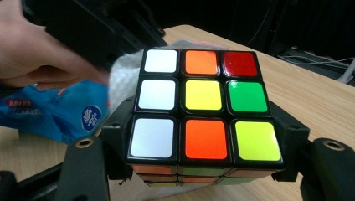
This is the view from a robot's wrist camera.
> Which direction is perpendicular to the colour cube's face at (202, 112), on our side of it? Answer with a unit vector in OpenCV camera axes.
x=-0.01, y=-0.48, z=-0.88
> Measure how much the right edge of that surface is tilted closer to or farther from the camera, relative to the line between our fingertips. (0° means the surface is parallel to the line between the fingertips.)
1 deg closer
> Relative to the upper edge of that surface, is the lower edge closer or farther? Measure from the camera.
closer
